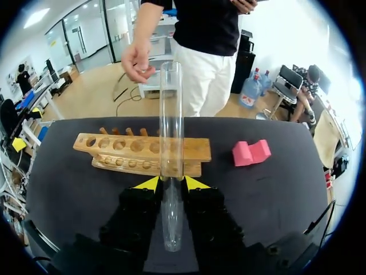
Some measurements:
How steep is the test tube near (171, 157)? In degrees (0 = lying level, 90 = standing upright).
29 degrees

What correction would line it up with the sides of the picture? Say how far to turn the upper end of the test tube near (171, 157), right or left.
turn it 1 degree right

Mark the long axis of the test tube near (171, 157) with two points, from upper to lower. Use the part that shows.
(171, 61) and (173, 251)

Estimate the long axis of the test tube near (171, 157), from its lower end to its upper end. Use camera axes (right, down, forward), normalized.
x=-0.02, y=-0.99, z=0.11

